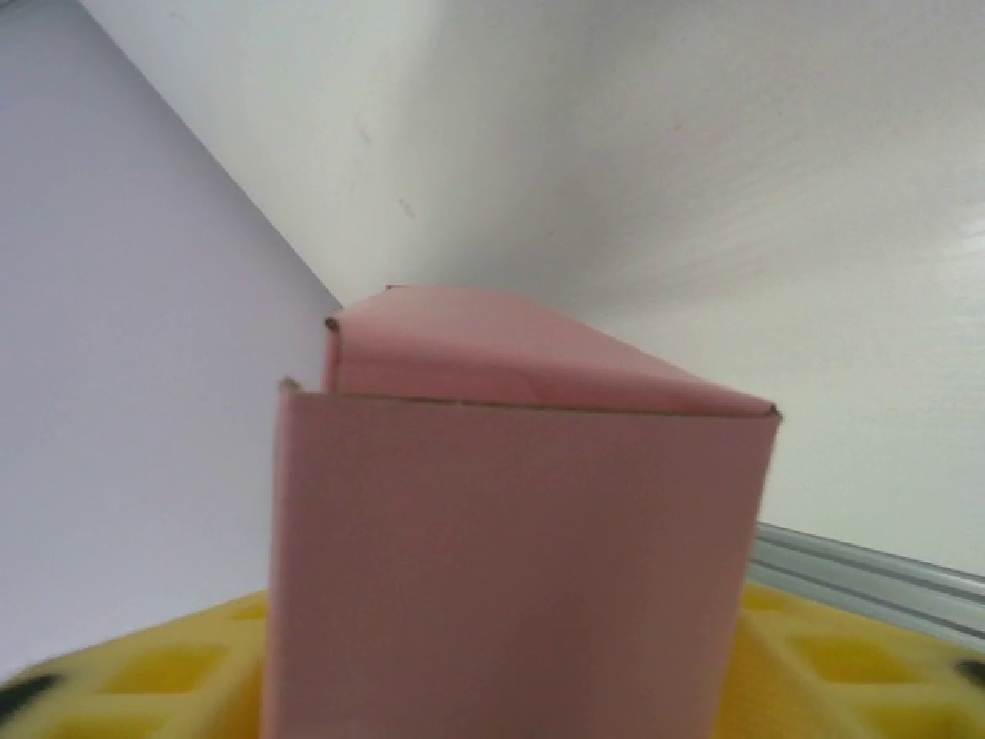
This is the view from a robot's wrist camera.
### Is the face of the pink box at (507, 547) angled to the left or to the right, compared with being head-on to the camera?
To the right

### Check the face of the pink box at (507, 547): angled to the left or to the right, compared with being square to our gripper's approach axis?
To the right

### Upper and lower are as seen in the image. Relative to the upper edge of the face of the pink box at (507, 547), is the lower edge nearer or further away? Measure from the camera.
Further away

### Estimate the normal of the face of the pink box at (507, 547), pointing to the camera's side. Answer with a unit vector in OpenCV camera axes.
[0.16, 0.21, -0.97]

